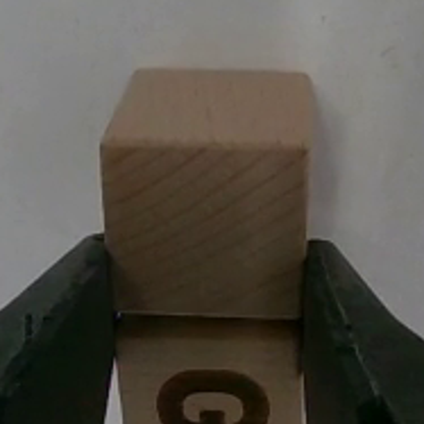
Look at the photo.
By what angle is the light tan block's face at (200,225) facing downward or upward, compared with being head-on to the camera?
31° downward
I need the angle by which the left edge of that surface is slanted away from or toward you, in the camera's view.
6° away from me
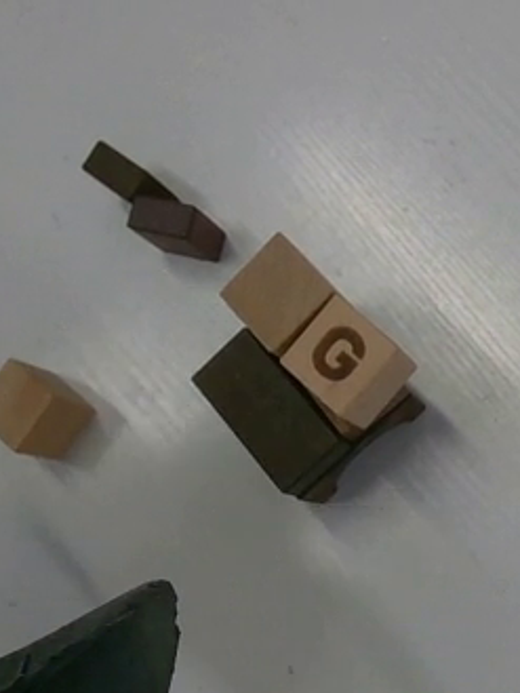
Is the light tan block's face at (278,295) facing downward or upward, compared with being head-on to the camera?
Upward
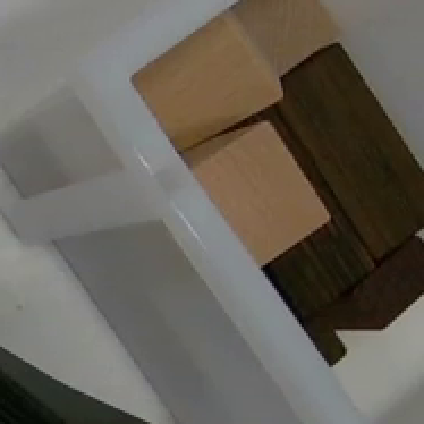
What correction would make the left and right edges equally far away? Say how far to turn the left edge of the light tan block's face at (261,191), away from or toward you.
Turn it 43° away from me
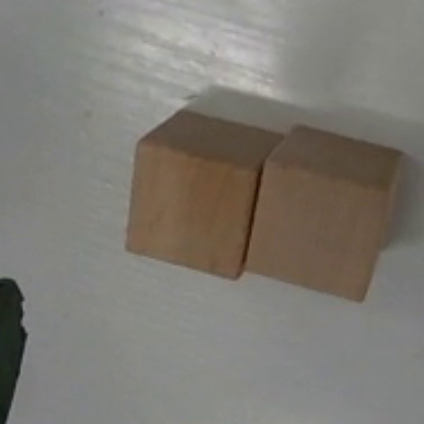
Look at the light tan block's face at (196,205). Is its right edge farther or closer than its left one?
Closer
